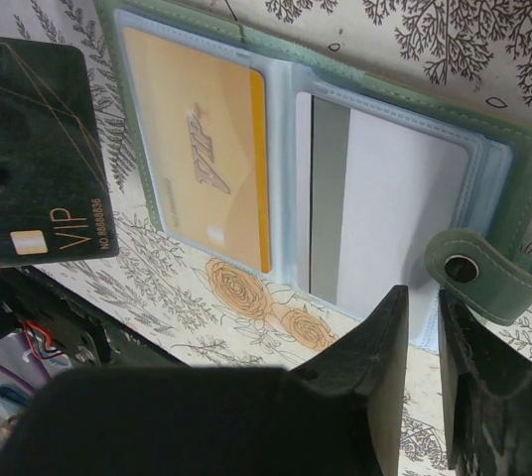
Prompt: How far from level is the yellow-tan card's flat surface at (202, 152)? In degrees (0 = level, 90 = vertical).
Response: 2°.

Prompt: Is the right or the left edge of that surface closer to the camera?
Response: Right.

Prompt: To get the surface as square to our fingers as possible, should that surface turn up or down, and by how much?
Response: Turn it 17° down.

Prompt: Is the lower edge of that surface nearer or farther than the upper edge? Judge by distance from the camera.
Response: Farther.

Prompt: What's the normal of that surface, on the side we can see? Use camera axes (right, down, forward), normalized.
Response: x=-0.61, y=0.51, z=-0.61

